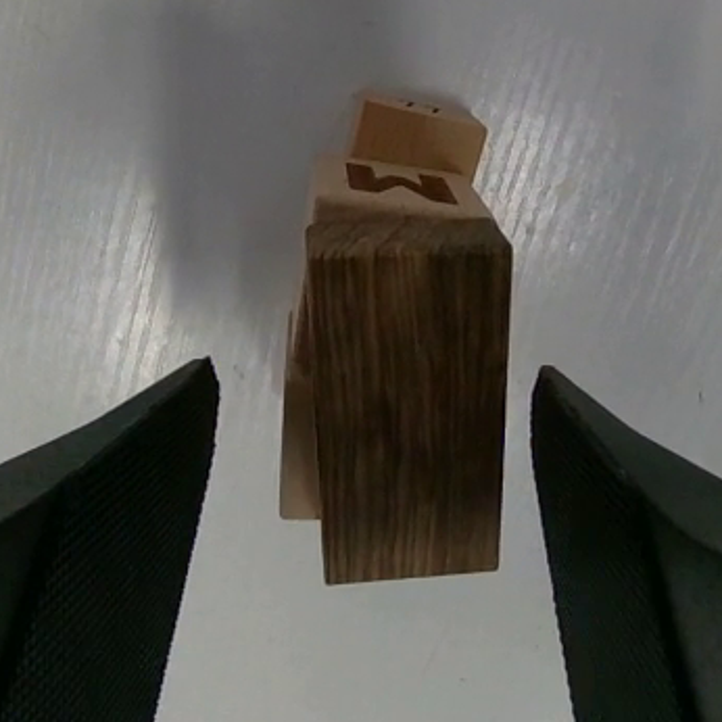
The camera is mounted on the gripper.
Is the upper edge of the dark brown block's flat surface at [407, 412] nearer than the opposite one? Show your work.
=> Normal (right, down, forward): [0.06, 0.43, -0.90]
Result: Yep.
